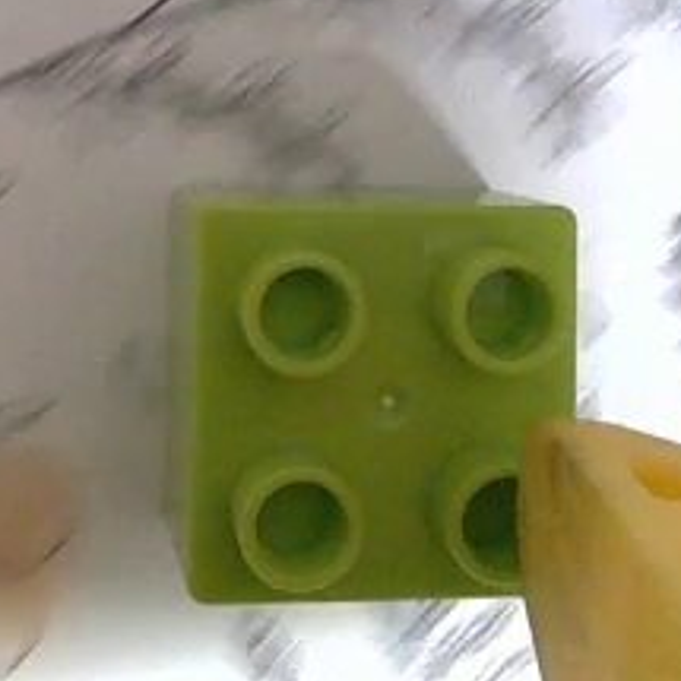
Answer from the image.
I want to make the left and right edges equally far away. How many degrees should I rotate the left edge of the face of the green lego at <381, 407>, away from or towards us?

Turn it away from us by 11 degrees.

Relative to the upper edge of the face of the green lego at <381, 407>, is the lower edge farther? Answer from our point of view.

Yes.

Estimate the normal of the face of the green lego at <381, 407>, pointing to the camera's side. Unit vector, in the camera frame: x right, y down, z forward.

(0.15, 0.17, -0.97)

